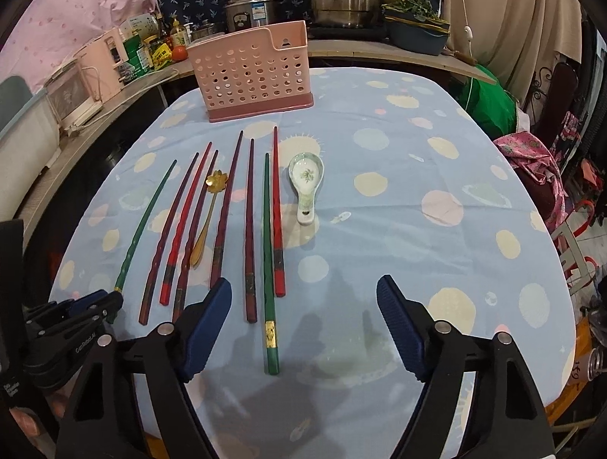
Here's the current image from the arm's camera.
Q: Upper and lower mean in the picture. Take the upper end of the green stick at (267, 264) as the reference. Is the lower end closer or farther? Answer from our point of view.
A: closer
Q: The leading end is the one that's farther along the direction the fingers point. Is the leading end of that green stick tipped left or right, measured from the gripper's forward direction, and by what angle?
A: left by 8°
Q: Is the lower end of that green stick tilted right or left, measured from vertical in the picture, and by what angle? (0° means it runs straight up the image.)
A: right by 2°
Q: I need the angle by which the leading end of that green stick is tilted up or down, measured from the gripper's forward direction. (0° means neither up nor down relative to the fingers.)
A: up by 37°
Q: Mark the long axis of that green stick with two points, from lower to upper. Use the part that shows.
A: (274, 374) and (267, 153)
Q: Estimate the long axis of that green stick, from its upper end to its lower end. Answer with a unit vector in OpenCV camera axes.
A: [0.11, 0.80, -0.59]
